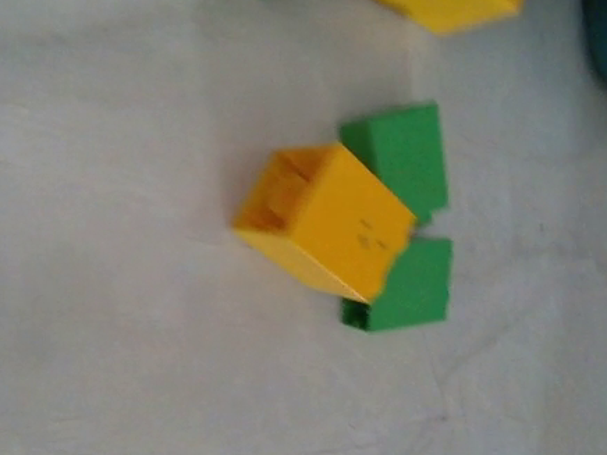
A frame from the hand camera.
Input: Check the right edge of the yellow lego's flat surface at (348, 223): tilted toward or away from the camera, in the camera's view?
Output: away from the camera
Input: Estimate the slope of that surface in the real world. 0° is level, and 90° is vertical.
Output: 0°
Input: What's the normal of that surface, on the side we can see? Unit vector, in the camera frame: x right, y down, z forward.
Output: (0.61, 0.07, -0.79)
